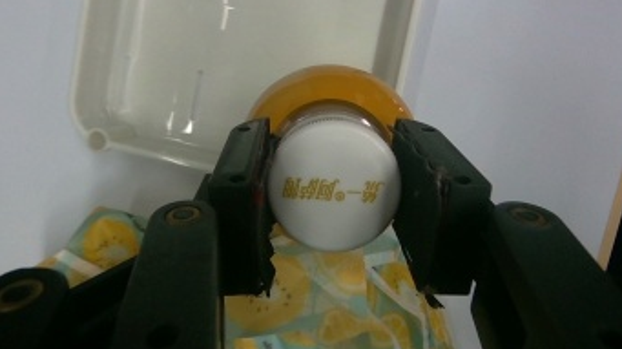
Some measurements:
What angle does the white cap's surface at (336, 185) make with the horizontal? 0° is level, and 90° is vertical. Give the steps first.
Normal (right, down, forward): [-0.01, 0.23, -0.97]
Up: [-0.05, 0.19, -0.98]
Result: 3 degrees
